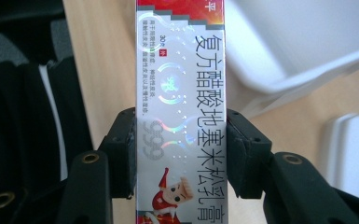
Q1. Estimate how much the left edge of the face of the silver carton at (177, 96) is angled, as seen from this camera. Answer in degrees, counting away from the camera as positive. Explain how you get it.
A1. Normal (right, down, forward): [0.05, -0.05, -1.00]
Result: -2

